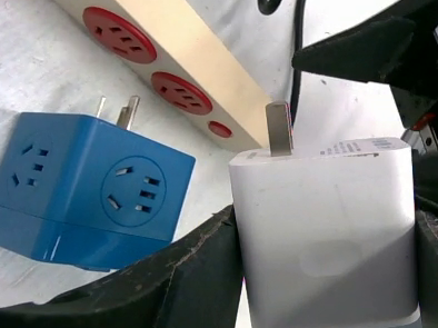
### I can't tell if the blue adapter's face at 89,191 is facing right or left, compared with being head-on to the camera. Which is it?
Right

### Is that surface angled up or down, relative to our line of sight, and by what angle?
8 deg down

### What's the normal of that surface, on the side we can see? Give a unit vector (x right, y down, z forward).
[0.68, 0.09, -0.73]

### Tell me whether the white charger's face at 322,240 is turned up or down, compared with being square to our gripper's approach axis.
Up

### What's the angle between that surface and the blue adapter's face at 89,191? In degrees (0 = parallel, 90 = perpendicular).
54 deg

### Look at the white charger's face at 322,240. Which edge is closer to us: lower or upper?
The upper edge

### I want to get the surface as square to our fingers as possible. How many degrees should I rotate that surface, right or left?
Turn it 7 deg left

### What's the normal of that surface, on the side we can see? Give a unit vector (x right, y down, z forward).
[-0.20, 0.14, -0.97]

